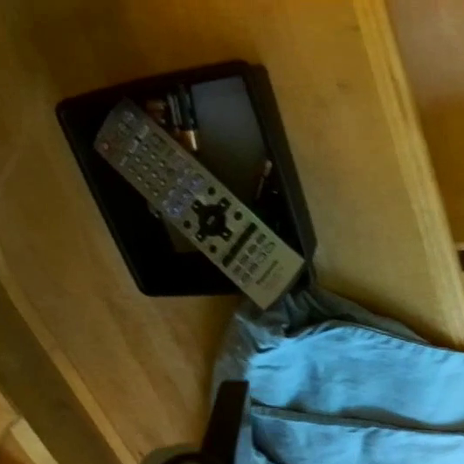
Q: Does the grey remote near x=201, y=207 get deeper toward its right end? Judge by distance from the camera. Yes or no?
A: No
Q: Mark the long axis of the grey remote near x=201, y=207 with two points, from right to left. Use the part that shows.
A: x=287, y=293 and x=107, y=114
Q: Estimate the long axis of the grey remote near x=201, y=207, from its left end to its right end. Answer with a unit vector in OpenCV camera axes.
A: (0.68, 0.67, -0.30)
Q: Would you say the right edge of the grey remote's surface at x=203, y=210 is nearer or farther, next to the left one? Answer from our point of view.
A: Nearer
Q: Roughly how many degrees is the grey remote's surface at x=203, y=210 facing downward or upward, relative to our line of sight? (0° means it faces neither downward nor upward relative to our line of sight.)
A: Up by 1°
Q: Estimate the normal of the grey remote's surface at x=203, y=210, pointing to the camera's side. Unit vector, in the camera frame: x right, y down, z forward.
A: (-0.41, 0.01, -0.91)
